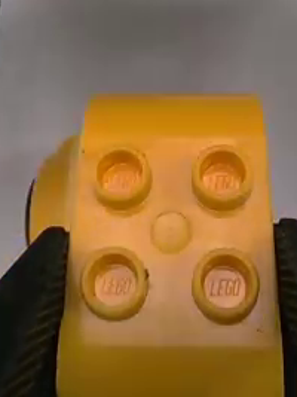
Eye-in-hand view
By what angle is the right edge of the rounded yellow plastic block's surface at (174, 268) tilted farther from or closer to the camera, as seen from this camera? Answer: Closer to the camera by 1°
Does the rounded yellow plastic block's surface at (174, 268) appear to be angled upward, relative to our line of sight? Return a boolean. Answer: True
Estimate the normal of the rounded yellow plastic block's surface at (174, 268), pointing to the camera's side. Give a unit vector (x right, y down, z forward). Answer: [-0.06, -0.31, -0.95]
